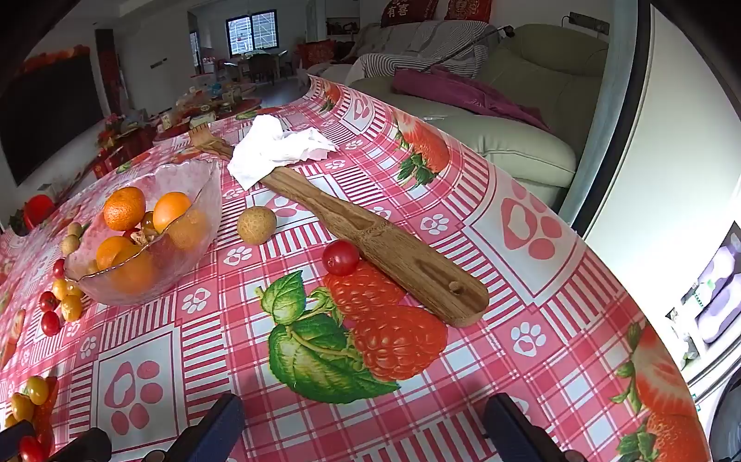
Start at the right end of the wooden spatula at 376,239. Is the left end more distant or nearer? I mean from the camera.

more distant

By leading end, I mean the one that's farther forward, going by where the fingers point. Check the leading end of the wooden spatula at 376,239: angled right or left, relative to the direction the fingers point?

left

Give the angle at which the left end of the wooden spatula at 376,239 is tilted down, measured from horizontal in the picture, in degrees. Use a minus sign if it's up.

-34

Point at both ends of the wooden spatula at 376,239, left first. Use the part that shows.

266,171 and 481,316

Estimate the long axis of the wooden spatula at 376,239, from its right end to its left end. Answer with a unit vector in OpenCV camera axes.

x=-0.68, y=-0.45, z=0.58

